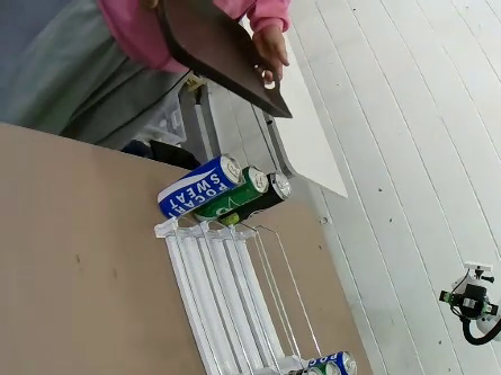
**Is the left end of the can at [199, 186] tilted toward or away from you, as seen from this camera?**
Away

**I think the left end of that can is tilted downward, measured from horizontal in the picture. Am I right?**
Yes

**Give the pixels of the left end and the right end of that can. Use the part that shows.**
[161, 210] and [237, 164]

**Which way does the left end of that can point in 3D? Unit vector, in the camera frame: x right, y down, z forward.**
x=-0.82, y=0.43, z=0.37

